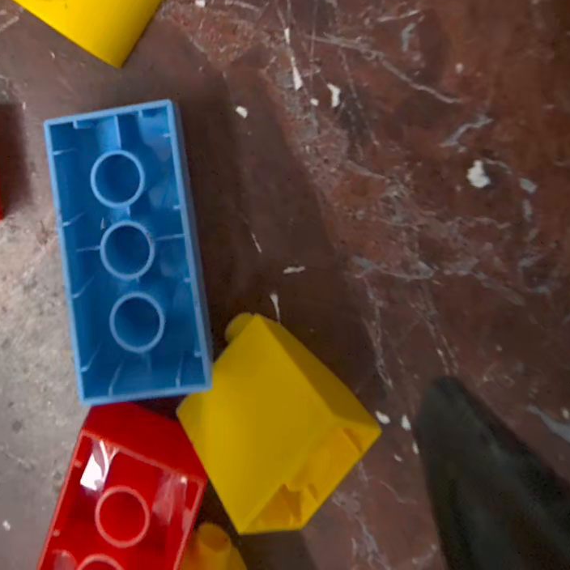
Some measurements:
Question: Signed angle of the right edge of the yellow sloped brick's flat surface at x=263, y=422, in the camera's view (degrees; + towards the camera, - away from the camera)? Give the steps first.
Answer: Normal (right, down, forward): [-0.33, -0.19, -0.92]
Result: 22

